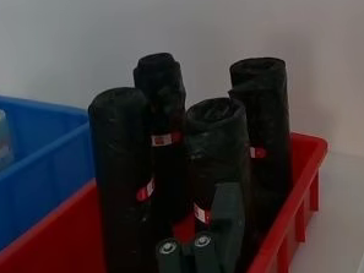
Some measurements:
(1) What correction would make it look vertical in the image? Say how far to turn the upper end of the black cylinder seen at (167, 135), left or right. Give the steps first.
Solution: Ends: upper (160, 53); lower (175, 222)
Result: turn it right by 5 degrees
